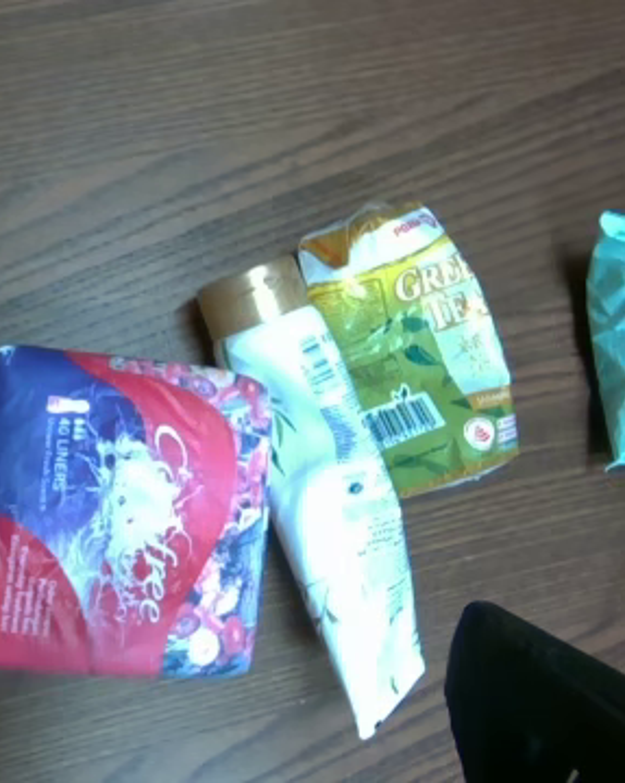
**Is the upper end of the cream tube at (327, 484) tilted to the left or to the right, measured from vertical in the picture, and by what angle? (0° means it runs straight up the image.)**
16 deg left

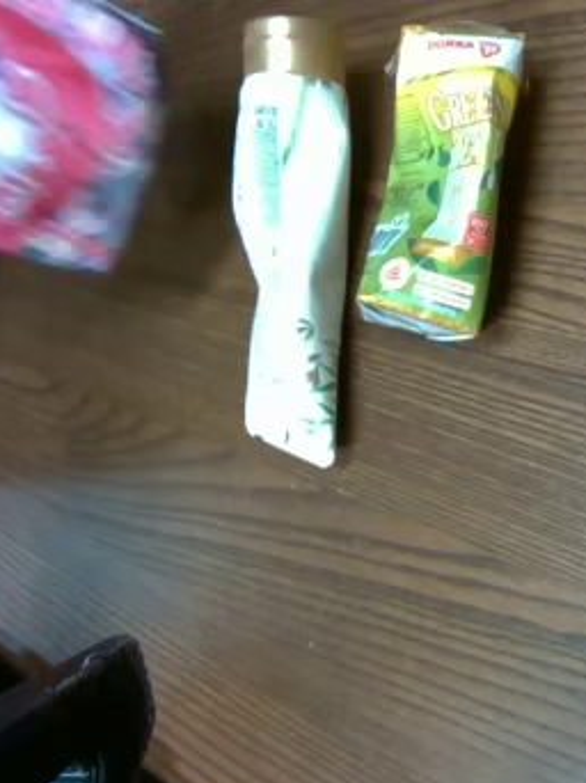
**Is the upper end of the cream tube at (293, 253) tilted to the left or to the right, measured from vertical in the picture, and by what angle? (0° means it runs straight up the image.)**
1 deg left

